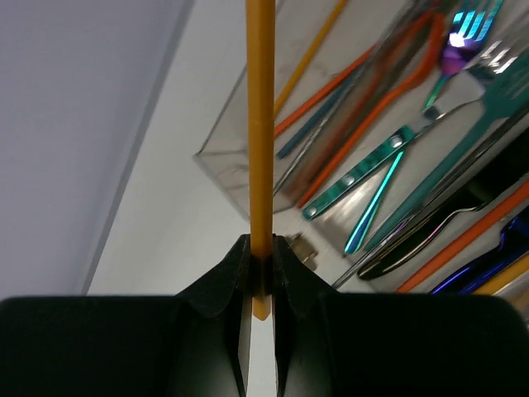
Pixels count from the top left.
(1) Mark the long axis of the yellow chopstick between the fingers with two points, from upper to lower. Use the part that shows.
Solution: [261, 0] and [262, 319]
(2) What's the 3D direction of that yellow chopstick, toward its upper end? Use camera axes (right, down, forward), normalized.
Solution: x=0.00, y=-0.85, z=-0.53
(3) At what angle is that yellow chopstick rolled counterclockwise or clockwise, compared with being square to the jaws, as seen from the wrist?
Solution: clockwise by 1 deg
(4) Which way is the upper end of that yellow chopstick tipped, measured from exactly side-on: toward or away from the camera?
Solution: toward the camera
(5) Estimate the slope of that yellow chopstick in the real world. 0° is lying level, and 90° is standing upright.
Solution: 17 deg
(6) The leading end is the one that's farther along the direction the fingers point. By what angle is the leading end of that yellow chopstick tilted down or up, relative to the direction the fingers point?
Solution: up by 73 deg
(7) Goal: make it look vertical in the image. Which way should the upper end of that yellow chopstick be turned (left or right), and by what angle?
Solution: 0 deg
